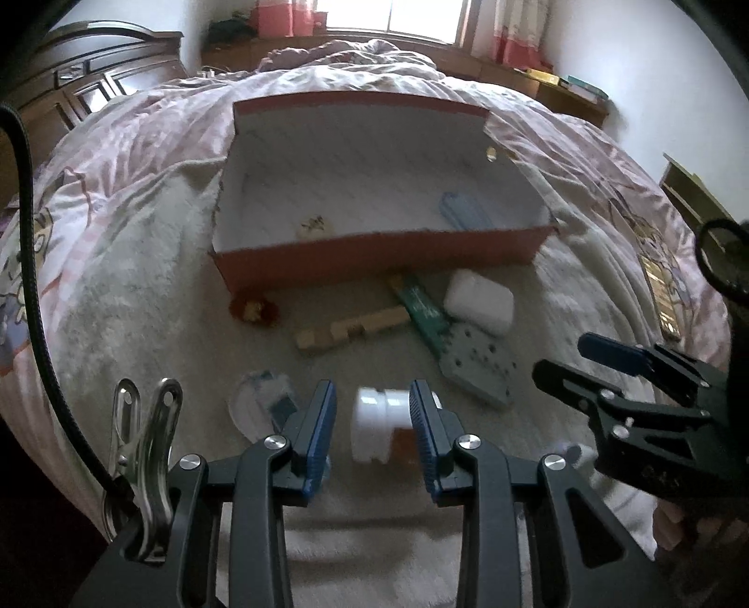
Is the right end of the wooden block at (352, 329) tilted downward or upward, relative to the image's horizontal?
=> Up.
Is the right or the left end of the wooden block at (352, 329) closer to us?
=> Left.
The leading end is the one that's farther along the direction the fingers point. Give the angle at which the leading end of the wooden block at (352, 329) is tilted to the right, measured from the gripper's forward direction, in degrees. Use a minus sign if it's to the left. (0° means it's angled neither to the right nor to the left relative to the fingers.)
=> 72
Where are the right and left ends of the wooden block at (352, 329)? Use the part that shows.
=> (408, 312) and (295, 347)
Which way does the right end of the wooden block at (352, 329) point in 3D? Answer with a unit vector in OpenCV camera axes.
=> [0.93, -0.27, 0.25]
